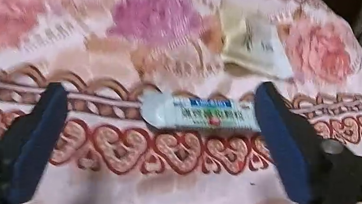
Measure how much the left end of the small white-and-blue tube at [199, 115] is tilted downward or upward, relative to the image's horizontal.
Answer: 5° up.
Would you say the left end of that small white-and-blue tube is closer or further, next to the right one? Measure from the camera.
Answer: Closer.
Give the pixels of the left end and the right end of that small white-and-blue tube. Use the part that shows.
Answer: [136, 108] and [261, 118]
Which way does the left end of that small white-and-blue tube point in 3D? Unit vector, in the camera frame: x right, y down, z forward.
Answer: x=-0.96, y=-0.11, z=-0.26
